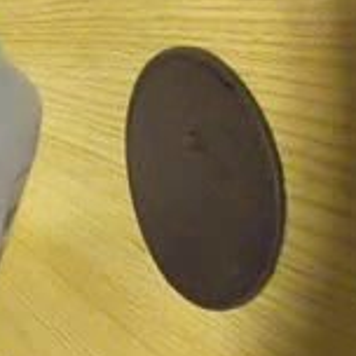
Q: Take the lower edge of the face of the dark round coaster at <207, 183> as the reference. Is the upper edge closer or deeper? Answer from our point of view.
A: closer
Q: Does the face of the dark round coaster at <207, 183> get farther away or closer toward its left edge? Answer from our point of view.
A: farther away
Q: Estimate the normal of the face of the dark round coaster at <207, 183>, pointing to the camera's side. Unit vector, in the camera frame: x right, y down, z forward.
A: [-0.77, 0.28, -0.57]
